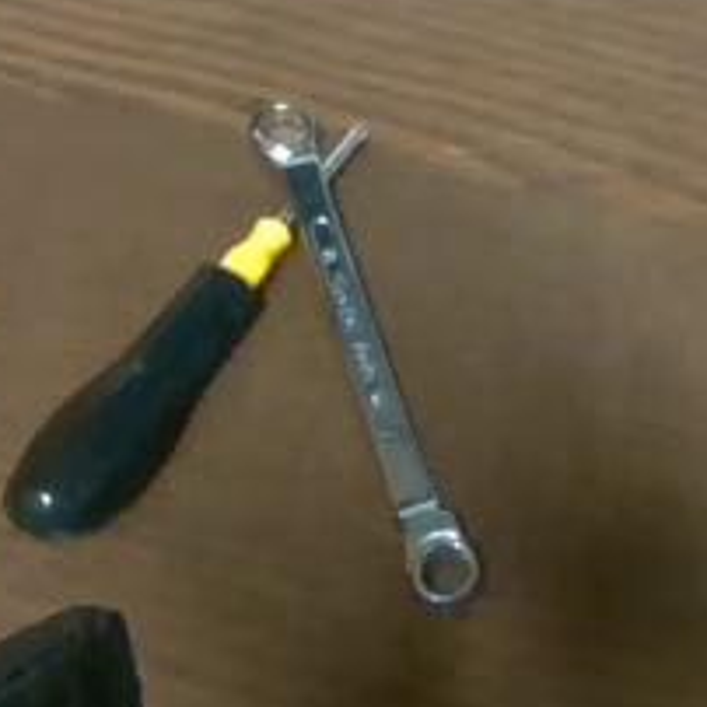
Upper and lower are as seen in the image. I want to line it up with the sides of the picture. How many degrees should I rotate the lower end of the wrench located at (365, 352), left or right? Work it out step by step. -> Ends: lower (453, 603); upper (278, 99)
Result: Turn it 19 degrees left
